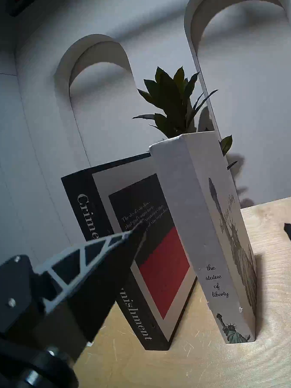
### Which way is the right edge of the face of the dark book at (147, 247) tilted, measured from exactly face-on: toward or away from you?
Away

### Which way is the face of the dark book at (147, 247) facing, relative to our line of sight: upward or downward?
Up

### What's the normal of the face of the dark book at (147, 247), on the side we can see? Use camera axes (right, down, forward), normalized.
x=0.81, y=-0.21, z=-0.55

